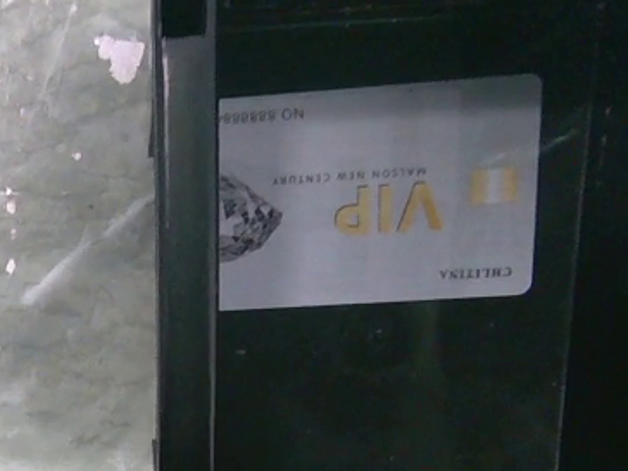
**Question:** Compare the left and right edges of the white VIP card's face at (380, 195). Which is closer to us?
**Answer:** The left edge

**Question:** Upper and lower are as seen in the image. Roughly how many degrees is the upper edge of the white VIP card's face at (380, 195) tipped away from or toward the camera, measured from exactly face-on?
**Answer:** 7 degrees away from the camera

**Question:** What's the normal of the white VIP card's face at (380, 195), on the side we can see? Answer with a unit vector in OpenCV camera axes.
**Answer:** x=0.23, y=-0.07, z=-0.97

